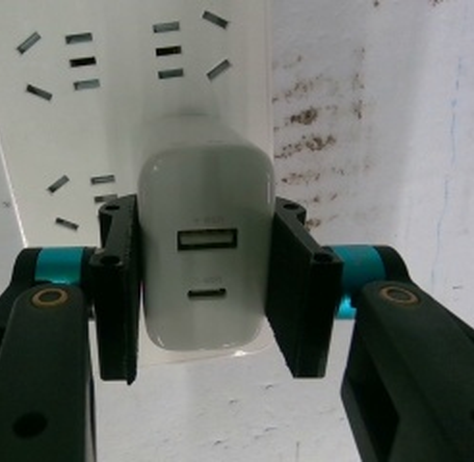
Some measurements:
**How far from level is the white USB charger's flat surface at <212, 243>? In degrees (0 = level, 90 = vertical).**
4 deg.

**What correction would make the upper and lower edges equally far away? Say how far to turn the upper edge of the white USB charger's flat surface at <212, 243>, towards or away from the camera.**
Turn it away from the camera by 20 deg.

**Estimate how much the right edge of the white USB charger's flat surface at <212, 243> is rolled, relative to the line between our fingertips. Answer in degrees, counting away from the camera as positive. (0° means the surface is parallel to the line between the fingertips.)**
2

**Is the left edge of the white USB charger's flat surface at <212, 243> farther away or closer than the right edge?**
Closer.

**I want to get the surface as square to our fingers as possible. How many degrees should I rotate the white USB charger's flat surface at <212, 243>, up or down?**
Turn it up by 1 deg.

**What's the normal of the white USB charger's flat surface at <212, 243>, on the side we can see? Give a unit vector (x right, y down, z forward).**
(0.21, 0.31, -0.93)

